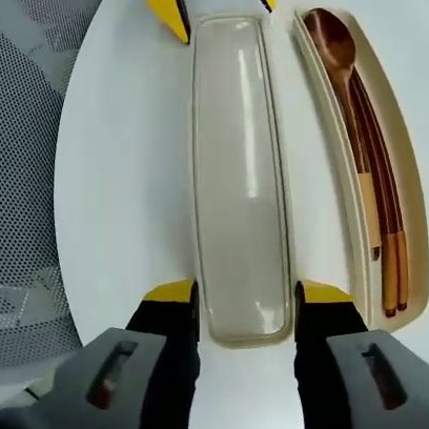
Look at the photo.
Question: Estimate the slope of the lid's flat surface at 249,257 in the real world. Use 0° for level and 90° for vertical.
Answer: 3°

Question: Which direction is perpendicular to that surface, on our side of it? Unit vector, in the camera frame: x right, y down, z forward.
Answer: x=-0.12, y=-0.05, z=-0.99

